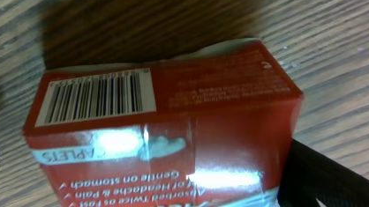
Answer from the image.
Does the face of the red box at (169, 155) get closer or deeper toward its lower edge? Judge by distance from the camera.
deeper
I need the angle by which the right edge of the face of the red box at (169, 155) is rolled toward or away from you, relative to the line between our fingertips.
3 deg away from me
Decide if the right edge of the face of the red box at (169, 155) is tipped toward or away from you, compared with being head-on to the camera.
away from me
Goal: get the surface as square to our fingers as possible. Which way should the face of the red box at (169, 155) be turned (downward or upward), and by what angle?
turn it 3 deg upward
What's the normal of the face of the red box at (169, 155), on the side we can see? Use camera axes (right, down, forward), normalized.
x=0.19, y=0.62, z=-0.76
